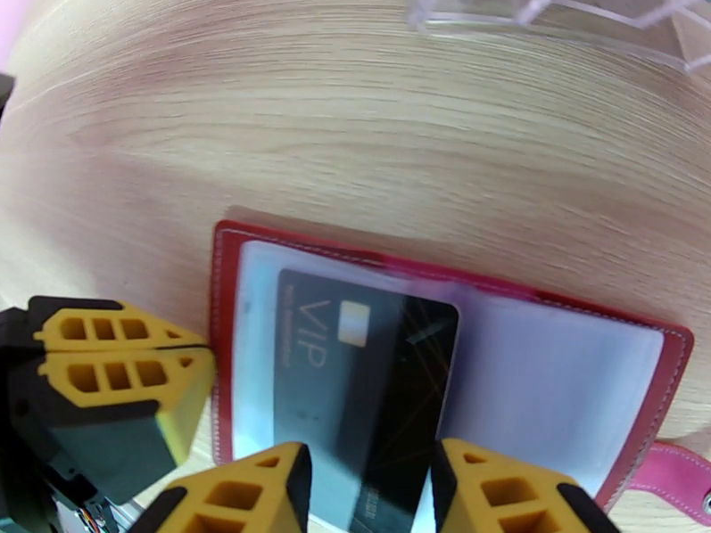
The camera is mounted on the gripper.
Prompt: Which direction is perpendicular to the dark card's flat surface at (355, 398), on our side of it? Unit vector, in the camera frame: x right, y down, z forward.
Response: [-0.37, 0.08, -0.93]

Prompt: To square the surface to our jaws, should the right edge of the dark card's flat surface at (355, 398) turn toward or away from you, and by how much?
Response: Turn it 20 deg away from me

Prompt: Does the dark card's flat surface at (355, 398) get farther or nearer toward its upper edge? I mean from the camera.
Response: Nearer

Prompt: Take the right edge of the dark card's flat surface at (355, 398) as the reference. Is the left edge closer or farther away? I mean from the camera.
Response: Farther away

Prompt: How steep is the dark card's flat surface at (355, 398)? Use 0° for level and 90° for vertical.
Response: 4 deg

